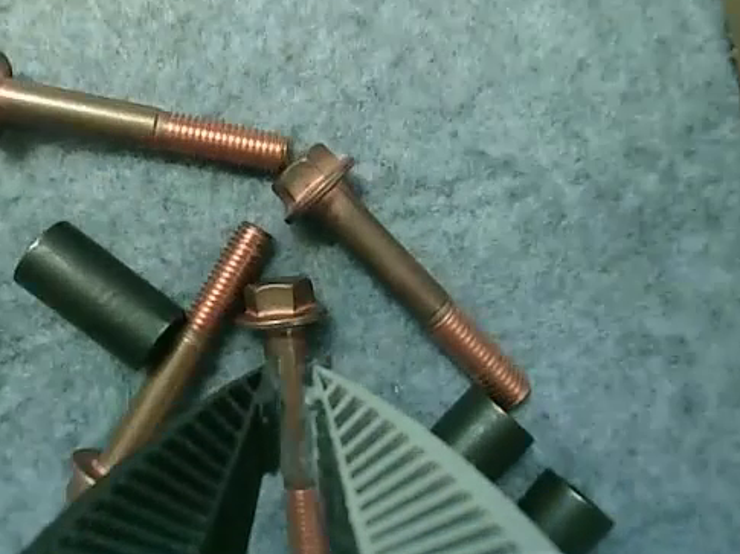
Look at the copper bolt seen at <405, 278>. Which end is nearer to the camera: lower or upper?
Upper.
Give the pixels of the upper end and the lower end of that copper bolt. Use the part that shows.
<295, 160> and <520, 401>
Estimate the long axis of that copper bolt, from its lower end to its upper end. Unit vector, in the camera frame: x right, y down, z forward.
[-0.67, -0.71, -0.20]
